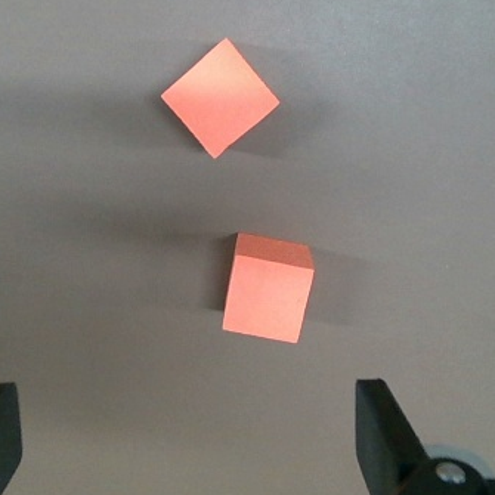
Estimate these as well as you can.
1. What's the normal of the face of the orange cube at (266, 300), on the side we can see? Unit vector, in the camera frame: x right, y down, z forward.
(-0.02, 0.32, -0.95)
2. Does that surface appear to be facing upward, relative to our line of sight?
no
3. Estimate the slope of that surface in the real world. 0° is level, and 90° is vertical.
0 degrees
